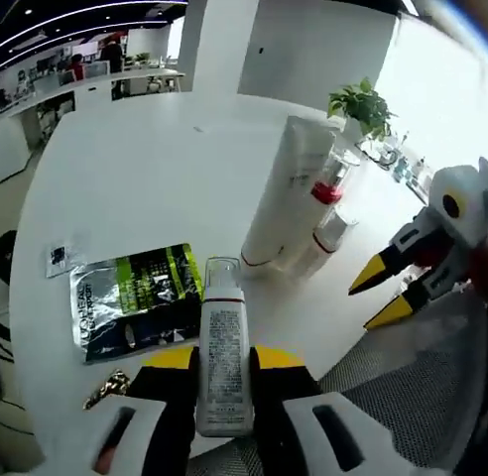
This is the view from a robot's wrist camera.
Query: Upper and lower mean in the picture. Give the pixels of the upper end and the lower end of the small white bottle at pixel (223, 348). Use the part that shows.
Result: (221, 257) and (225, 437)
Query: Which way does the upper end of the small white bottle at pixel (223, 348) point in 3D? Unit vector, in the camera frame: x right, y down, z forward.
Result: [-0.10, -0.54, 0.84]
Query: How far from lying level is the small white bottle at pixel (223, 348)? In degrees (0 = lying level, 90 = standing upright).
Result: 17°
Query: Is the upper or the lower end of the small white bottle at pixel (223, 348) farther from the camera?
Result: upper
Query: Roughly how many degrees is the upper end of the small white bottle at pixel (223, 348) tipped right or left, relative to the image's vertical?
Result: left by 1°
